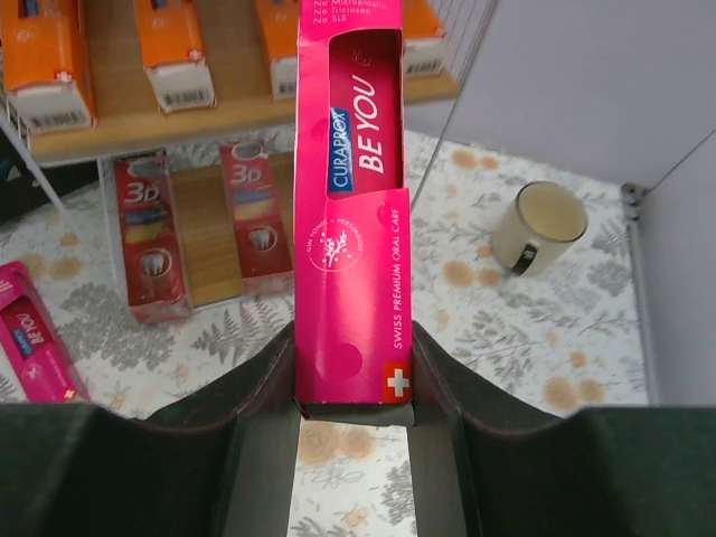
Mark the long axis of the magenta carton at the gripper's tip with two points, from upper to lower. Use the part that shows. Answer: (347, 0) and (351, 411)
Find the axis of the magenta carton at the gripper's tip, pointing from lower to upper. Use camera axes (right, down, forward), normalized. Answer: x=-0.02, y=-0.95, z=0.32
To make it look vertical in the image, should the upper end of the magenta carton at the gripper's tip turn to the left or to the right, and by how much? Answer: Turn it right by 1°
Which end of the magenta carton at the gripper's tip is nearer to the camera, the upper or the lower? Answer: Lower
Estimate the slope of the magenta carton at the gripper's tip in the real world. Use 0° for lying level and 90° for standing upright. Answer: 11°
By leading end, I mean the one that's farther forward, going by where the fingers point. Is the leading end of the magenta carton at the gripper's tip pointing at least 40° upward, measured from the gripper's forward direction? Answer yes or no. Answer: No
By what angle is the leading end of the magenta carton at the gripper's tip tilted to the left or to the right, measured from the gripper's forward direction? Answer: Left by 1°
